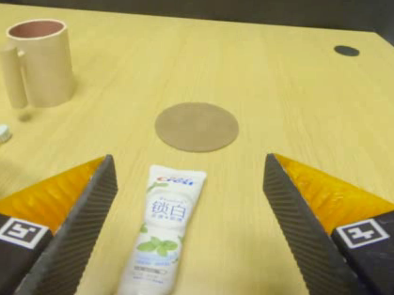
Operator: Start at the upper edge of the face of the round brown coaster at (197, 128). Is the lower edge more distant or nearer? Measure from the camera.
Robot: nearer
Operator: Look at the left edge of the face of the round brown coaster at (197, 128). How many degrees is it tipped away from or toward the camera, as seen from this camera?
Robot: toward by 5 degrees
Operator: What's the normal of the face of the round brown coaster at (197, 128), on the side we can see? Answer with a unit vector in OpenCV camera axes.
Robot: [0.06, -0.68, -0.73]
